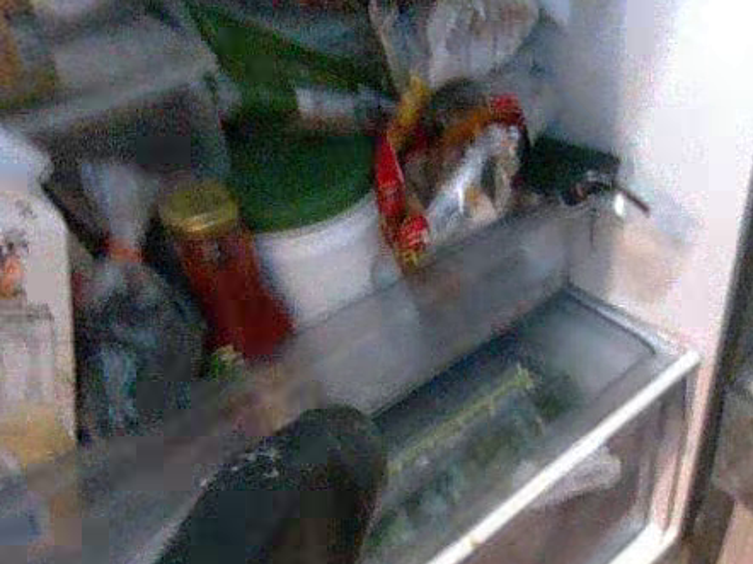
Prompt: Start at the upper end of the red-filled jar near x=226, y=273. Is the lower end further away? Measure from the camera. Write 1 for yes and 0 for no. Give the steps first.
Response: Ends: lower x=263, y=356; upper x=187, y=184
Axis, upper to lower (right, down, forward): (0.21, 0.82, 0.53)
Result: 1

